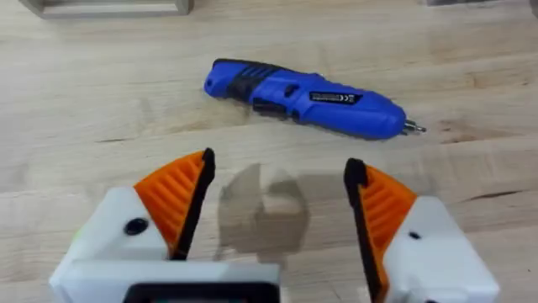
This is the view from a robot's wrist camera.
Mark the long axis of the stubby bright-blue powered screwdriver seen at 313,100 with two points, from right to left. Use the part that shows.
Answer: 425,130 and 207,71
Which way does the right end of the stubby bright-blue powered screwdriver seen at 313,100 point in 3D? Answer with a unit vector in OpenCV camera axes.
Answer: (0.95, 0.29, -0.15)
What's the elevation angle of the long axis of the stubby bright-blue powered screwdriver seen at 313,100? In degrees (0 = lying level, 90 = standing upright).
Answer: 2 deg
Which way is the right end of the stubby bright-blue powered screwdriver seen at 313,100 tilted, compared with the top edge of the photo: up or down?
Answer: down
